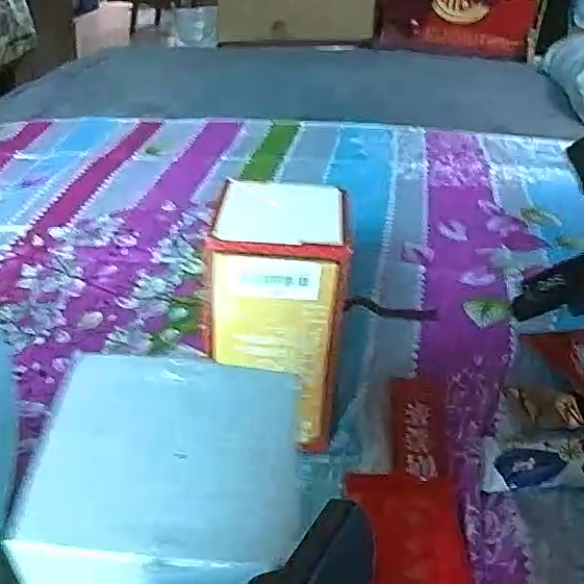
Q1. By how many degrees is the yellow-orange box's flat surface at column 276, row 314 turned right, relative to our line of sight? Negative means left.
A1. -2

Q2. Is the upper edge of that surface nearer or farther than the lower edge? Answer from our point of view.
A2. nearer

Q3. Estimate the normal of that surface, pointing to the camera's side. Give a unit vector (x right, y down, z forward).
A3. (-0.01, 0.52, -0.86)

